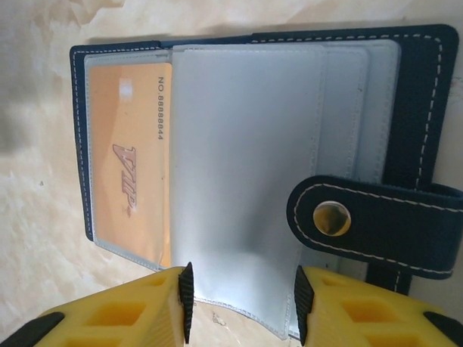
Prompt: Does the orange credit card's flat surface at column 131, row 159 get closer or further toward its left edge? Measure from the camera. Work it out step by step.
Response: Normal (right, down, forward): [-0.56, 0.16, -0.81]
Result: further

